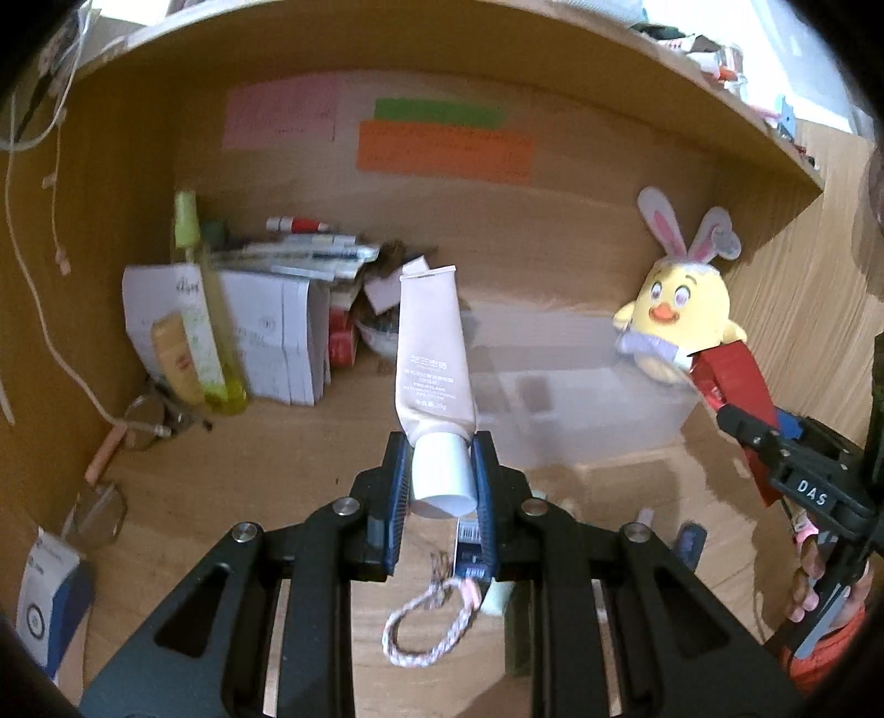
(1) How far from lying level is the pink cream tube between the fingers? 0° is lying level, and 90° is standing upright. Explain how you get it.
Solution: Ends: lower (446, 518); upper (426, 268)
Axis, upper to lower (right, down, forward): (0.07, 0.65, -0.76)
Up: (0.10, -0.82, -0.56)
Result: 6 degrees
